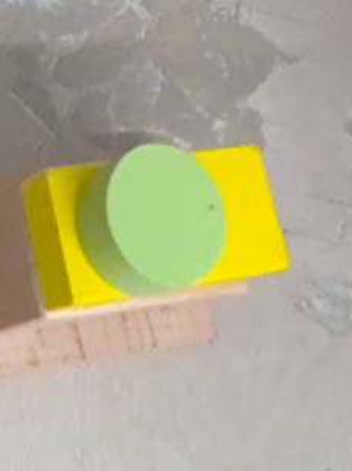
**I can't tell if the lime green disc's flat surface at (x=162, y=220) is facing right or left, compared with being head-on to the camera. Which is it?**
right

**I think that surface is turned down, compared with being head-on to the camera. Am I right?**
no

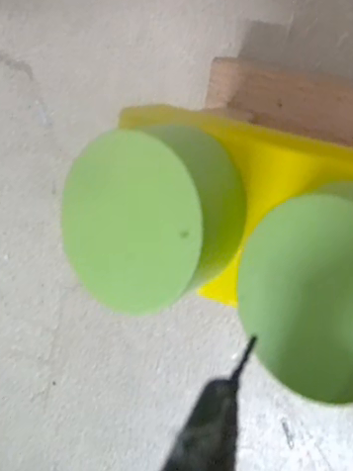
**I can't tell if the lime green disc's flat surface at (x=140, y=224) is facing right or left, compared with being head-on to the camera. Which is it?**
left

